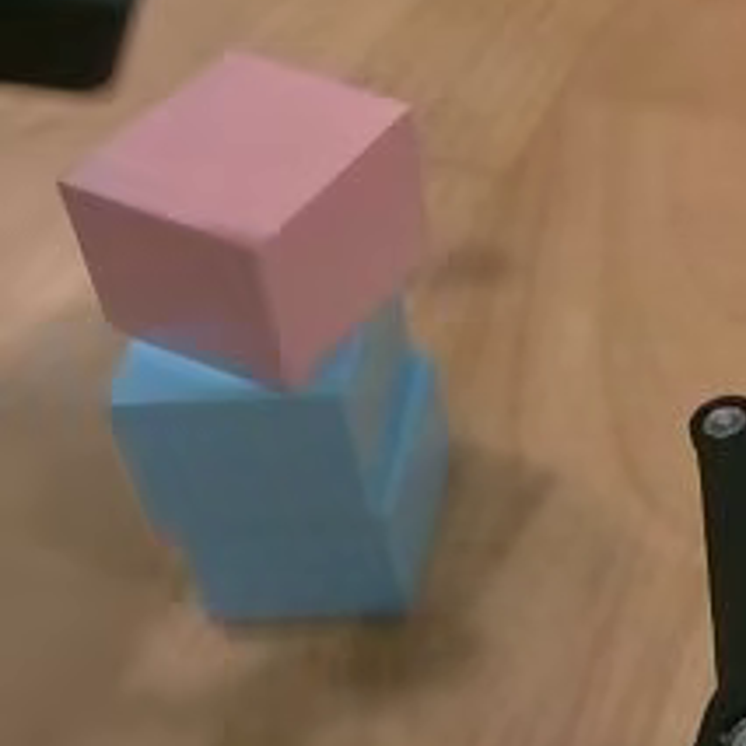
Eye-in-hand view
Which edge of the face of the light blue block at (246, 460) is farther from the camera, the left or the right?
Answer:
left
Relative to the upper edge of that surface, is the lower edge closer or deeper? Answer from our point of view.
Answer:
deeper
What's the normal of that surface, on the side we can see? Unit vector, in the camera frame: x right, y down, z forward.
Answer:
x=-0.16, y=0.79, z=-0.59
